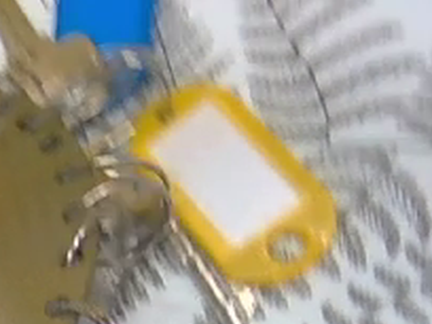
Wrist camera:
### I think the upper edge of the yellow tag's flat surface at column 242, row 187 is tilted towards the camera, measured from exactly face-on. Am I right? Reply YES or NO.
NO

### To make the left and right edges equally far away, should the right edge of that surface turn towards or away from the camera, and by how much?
Turn it 8 degrees away from the camera

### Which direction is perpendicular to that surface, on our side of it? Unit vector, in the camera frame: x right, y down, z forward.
x=-0.16, y=-0.42, z=-0.89

